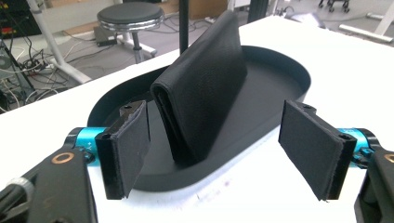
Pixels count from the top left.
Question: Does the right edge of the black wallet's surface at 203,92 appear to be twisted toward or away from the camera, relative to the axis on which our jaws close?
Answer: away

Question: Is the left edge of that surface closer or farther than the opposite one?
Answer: closer

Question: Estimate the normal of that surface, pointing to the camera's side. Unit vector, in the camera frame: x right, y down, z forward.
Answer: [0.87, 0.07, -0.48]

